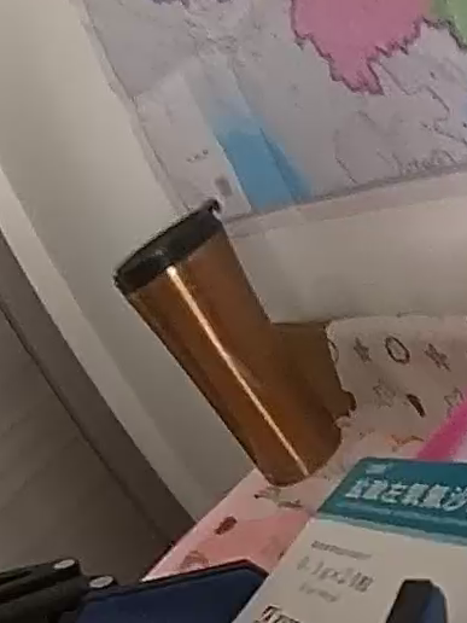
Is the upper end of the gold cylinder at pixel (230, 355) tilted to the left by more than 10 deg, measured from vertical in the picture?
yep
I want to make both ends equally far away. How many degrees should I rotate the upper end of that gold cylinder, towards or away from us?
turn it 20 deg away from us
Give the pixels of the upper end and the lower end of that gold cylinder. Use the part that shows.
(160, 232) and (307, 475)
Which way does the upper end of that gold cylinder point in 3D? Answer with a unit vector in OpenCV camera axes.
(-0.50, -0.82, -0.28)
